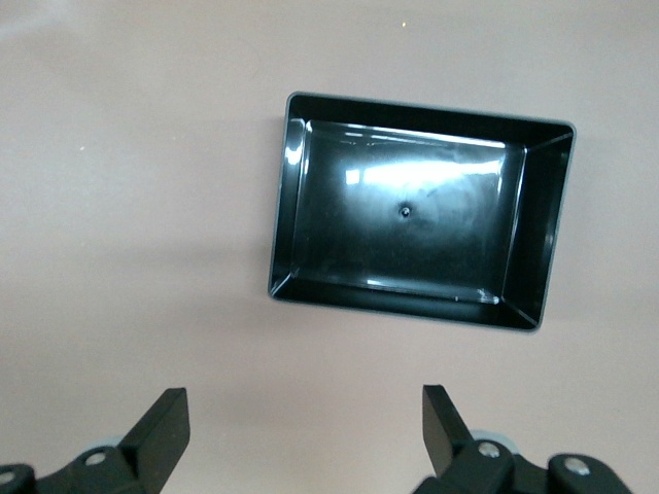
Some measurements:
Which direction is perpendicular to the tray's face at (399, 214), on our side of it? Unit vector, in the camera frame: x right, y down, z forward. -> x=-0.06, y=0.11, z=-0.99
